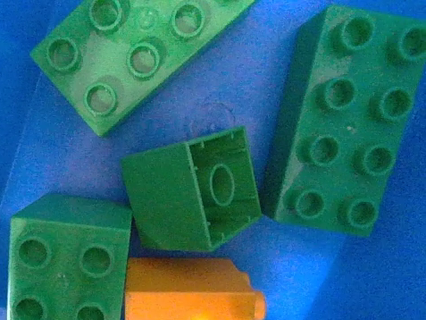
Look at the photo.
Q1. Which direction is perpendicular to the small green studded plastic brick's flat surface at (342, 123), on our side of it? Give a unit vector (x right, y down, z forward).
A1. (0.17, 0.07, -0.98)

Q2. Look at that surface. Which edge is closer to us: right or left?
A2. the left edge

